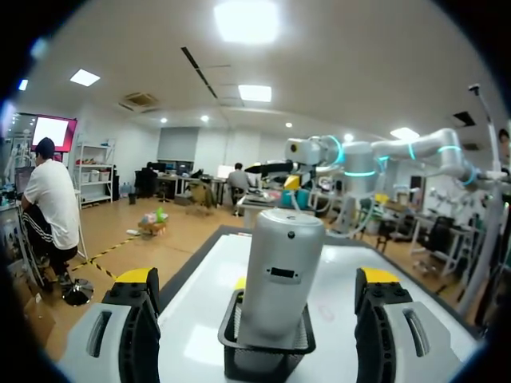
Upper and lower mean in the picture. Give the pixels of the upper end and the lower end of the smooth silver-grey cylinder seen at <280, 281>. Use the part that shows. <295, 211> and <260, 348>
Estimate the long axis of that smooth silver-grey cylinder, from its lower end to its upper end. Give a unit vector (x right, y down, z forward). (0.15, -0.99, -0.06)
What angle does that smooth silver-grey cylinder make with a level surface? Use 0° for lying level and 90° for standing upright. 88°
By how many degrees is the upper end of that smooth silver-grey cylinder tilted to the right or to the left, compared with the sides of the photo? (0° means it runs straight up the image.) 14° to the right
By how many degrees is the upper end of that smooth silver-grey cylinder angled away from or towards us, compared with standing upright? 2° away from us
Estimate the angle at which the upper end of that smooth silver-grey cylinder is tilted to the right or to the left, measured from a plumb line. 1° to the right
